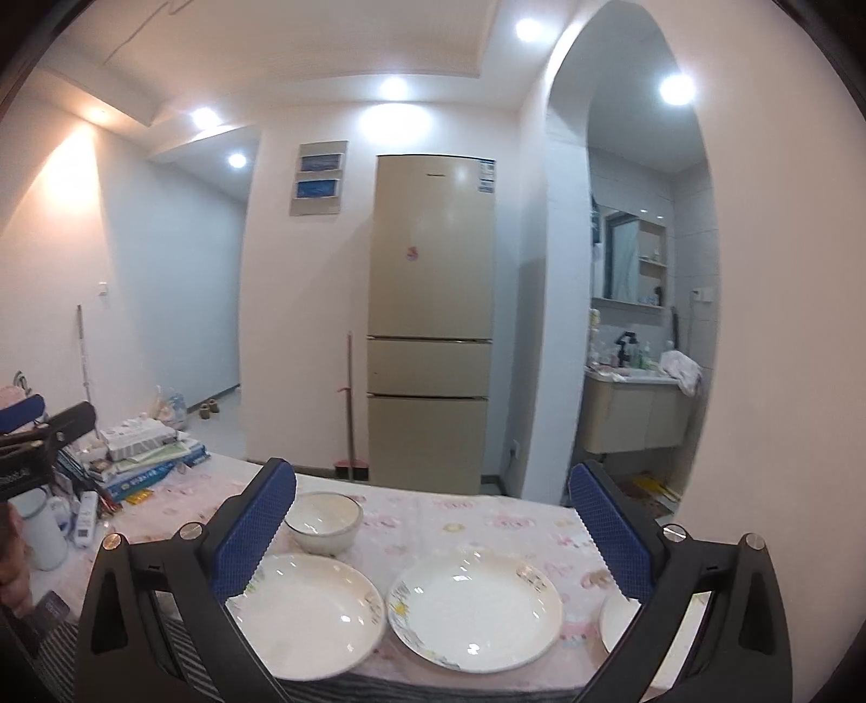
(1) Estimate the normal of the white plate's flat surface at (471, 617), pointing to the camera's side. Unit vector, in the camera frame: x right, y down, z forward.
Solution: x=0.06, y=-0.99, z=-0.11
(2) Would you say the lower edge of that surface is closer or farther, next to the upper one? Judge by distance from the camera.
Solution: Closer.
